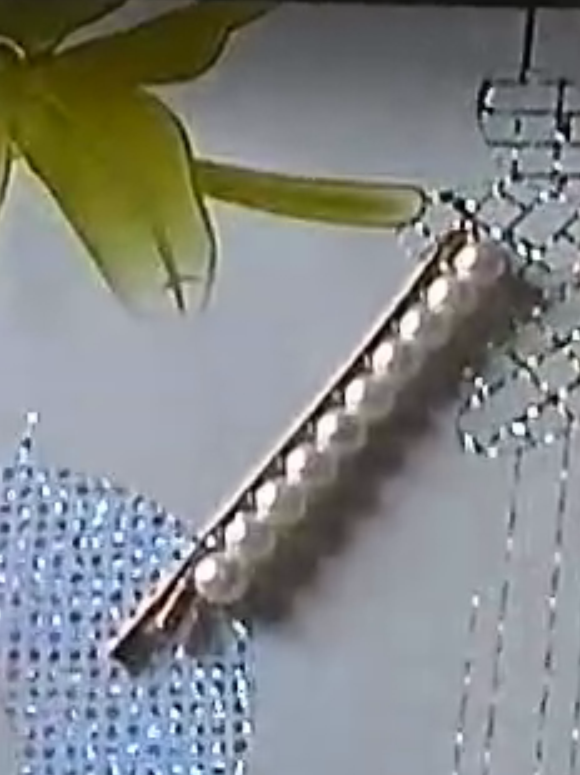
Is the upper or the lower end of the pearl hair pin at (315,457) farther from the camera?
the upper end
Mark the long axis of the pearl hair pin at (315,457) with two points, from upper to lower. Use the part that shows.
(495,239) and (132,671)
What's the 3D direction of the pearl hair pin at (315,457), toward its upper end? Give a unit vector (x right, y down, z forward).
(0.61, -0.71, 0.34)
